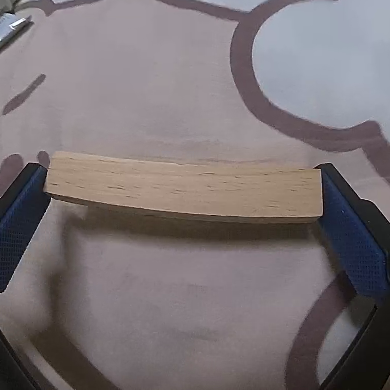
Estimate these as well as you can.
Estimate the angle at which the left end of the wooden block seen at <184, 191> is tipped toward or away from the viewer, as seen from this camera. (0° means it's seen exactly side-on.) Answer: 5° away
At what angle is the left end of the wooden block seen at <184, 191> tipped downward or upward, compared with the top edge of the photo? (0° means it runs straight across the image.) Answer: 5° up
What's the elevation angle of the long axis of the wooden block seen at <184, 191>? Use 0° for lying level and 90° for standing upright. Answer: 8°
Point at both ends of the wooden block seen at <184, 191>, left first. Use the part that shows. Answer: <47, 171> and <323, 196>
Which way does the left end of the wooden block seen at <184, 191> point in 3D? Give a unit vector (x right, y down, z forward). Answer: x=-1.00, y=-0.09, z=0.04
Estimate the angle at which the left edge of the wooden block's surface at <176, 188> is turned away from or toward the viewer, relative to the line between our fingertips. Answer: 4° away
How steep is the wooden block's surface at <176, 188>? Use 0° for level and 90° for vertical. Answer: 11°
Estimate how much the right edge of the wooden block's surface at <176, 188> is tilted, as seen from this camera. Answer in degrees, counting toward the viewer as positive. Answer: 5
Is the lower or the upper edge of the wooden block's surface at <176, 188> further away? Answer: Upper
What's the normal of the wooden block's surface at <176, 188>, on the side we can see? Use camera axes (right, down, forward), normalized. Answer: x=-0.03, y=-0.16, z=-0.99
